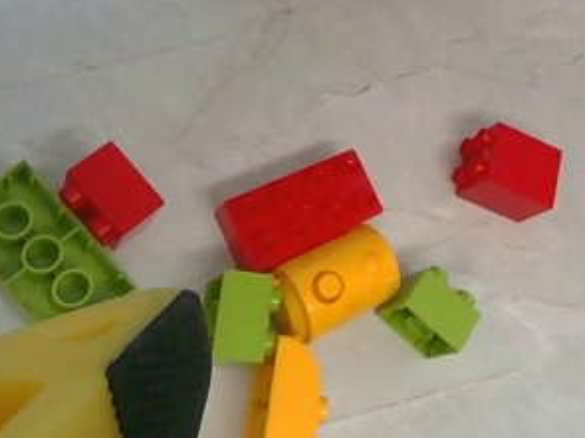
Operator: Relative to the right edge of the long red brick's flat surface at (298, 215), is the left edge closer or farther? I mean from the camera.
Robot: closer
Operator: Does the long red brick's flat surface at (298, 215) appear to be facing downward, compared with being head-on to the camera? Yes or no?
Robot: no
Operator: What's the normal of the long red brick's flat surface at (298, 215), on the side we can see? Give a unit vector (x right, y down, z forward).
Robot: (0.24, -0.26, -0.93)
